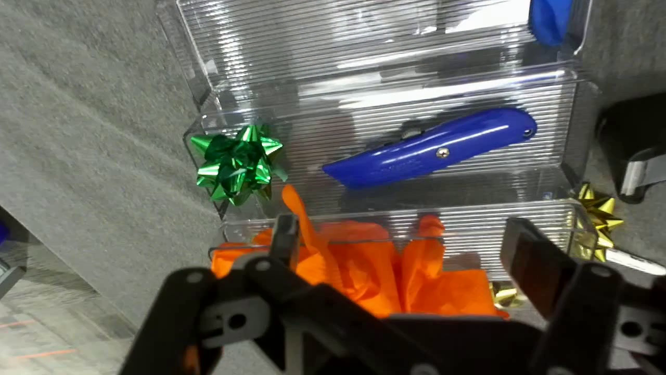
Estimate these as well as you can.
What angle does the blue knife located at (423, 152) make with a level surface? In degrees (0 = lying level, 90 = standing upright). 2°.
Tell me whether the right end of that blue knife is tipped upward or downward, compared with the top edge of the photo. Up.
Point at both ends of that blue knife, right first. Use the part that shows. (534, 115) and (327, 185)
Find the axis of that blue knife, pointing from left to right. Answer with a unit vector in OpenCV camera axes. x=0.89, y=-0.29, z=-0.35
